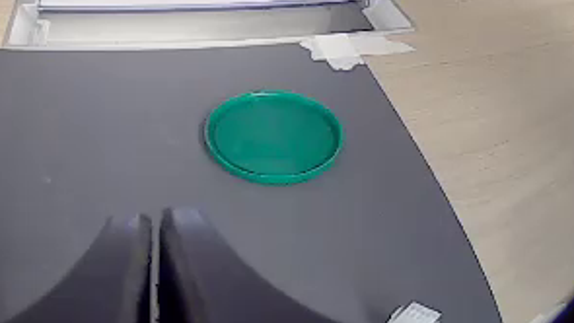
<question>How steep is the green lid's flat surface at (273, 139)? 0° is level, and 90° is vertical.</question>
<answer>1°</answer>
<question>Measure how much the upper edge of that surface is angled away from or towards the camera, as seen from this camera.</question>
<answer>away by 48°</answer>
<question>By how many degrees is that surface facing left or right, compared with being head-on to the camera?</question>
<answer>right by 10°</answer>
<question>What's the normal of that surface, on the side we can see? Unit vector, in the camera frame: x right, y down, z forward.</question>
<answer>(0.14, -0.70, -0.70)</answer>
